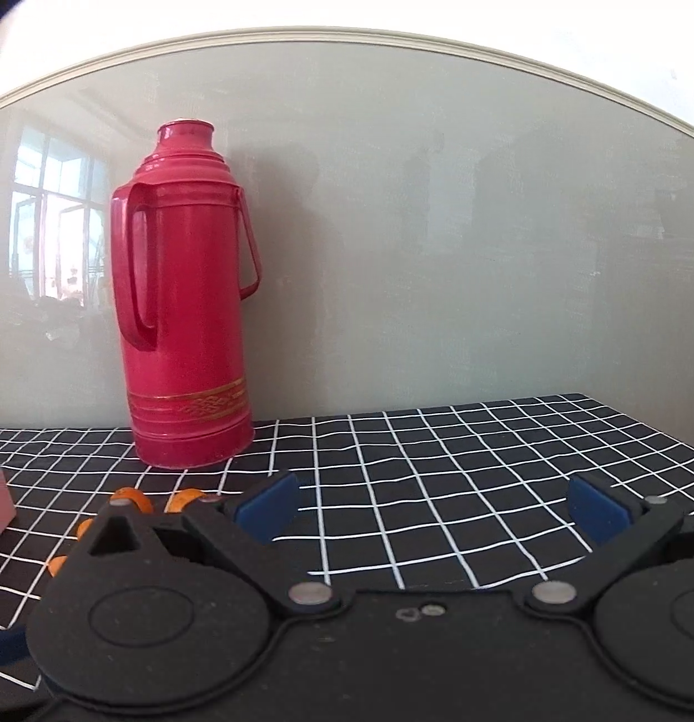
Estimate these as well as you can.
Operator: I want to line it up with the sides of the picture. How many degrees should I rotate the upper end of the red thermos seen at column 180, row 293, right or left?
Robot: Turn it 1° right
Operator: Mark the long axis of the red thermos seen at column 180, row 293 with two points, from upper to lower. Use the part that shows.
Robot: column 191, row 119 and column 199, row 466
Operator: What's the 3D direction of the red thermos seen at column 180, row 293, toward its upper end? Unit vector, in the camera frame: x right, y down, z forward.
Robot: x=-0.01, y=-0.98, z=-0.22
